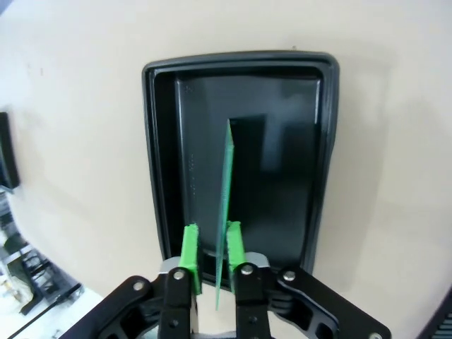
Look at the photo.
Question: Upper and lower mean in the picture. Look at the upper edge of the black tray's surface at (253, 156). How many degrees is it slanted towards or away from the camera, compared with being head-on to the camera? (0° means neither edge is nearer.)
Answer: towards by 15 deg

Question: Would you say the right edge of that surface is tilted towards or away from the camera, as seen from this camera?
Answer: towards

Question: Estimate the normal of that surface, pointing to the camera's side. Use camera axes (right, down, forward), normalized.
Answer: x=-0.41, y=0.29, z=-0.86

